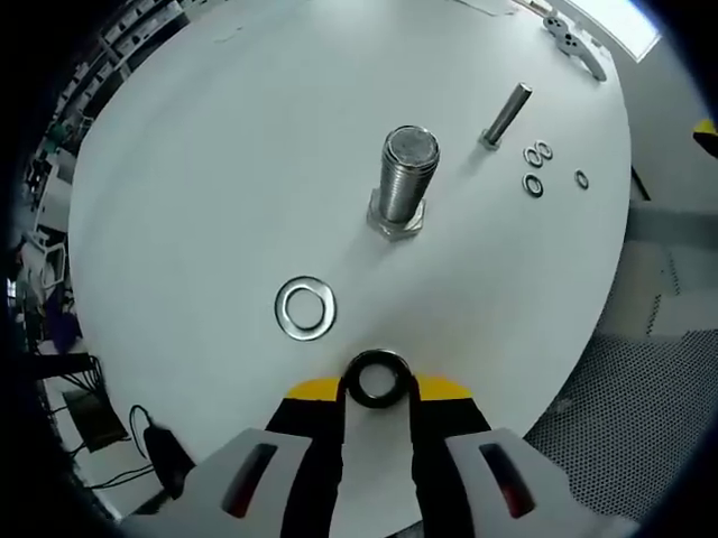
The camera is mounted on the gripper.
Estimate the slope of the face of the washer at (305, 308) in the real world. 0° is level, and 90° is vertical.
1°
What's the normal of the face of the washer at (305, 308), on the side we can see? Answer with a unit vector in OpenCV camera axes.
(-0.06, -0.13, -0.99)
